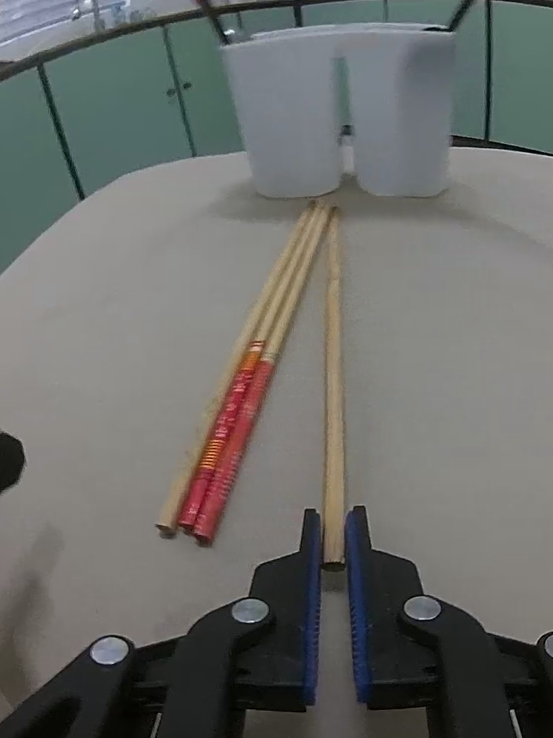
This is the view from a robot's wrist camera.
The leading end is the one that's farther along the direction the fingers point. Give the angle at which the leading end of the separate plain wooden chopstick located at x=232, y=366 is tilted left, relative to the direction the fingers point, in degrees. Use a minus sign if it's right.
-13

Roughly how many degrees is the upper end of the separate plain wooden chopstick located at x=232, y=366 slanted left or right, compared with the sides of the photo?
right by 25 degrees

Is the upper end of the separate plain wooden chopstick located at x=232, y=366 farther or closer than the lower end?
farther

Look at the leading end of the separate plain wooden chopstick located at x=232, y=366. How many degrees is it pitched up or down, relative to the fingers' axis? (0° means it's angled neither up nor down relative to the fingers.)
up by 35 degrees

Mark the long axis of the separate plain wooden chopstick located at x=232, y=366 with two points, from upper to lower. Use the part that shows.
x=313, y=203 and x=161, y=535

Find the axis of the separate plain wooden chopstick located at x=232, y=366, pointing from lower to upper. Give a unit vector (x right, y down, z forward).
[0.26, -0.71, 0.66]

